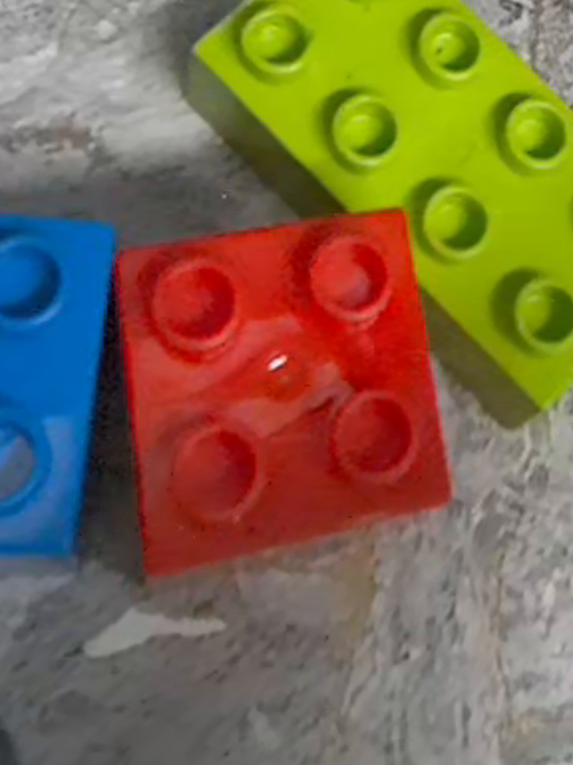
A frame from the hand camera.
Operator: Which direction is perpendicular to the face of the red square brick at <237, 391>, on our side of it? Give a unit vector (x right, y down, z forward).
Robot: (0.15, -0.14, -0.98)
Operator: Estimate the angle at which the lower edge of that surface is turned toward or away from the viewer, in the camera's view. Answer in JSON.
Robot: {"direction": "toward", "degrees": 8}
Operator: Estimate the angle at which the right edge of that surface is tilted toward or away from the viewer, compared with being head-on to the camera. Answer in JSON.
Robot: {"direction": "away", "degrees": 7}
